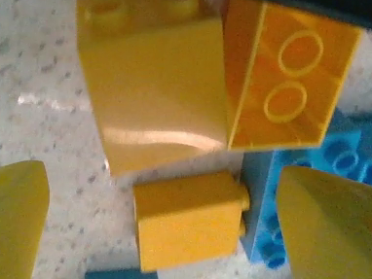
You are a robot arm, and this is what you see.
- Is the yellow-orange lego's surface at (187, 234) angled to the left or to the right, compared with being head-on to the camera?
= To the right
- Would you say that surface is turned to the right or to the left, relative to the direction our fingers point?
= To the right
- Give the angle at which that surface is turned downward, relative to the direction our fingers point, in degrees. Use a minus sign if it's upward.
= 1
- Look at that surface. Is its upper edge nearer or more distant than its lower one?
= Nearer
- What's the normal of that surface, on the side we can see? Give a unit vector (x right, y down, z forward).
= x=0.25, y=0.65, z=-0.72
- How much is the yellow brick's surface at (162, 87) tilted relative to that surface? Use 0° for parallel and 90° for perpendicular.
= 2 degrees
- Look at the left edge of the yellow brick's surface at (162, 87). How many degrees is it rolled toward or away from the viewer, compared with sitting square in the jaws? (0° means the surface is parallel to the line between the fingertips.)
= Toward the viewer by 11 degrees
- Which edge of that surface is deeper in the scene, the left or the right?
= The right edge
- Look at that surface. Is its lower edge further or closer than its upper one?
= Further
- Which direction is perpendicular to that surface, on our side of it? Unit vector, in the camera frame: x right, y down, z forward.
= x=0.24, y=0.63, z=-0.74
